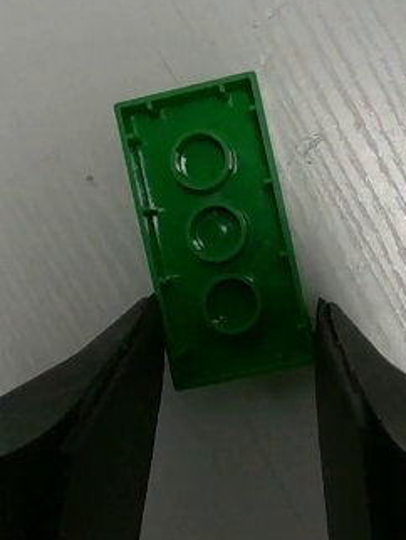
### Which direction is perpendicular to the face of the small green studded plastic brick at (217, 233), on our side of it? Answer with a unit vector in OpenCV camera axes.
(-0.11, 0.04, -0.99)

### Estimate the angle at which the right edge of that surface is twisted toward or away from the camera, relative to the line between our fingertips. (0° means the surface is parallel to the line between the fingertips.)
1° toward

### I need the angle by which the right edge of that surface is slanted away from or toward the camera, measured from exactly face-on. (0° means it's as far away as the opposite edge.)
5° toward

